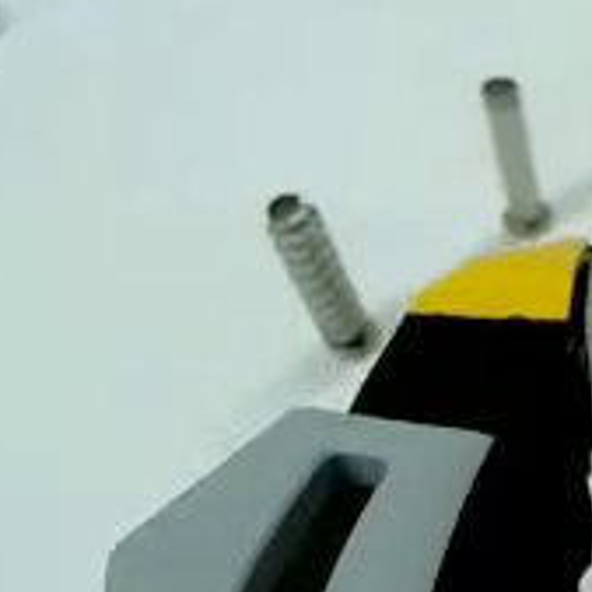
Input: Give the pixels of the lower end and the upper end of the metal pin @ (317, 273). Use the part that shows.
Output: (358, 348) and (280, 195)
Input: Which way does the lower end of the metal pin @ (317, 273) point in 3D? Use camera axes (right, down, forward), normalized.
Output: x=0.32, y=0.63, z=0.71
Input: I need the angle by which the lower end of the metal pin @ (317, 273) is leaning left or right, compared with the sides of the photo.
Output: 27° right.
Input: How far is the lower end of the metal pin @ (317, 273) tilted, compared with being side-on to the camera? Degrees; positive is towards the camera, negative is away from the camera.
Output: -45
